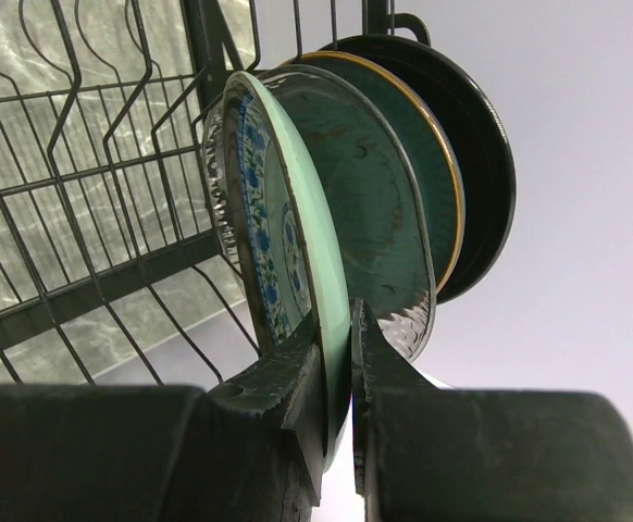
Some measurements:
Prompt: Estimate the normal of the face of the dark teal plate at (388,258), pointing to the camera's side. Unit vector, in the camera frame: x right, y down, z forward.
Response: [-0.67, 0.20, -0.72]

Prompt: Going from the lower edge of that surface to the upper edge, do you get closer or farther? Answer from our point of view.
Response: closer

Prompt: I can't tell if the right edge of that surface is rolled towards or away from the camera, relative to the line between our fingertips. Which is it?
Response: towards

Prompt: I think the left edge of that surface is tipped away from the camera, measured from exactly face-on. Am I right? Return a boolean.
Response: true

